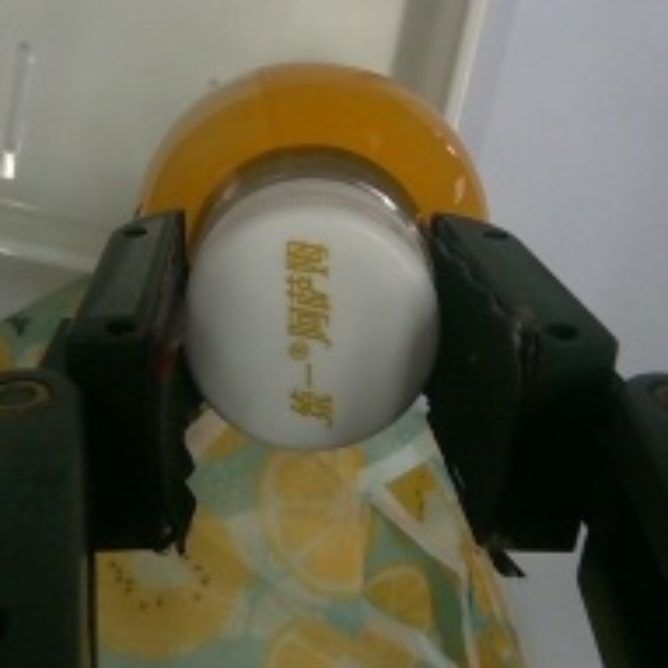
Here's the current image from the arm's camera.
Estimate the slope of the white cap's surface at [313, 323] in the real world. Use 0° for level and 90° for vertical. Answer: 1°.
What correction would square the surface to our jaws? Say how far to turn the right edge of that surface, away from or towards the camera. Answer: Turn it 4° away from the camera.
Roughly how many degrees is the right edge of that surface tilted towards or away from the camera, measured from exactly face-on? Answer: 2° away from the camera.
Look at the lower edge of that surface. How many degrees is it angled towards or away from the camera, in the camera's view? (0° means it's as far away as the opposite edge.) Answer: 18° away from the camera.
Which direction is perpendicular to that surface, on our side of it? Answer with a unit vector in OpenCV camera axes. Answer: [0.05, 0.33, -0.94]
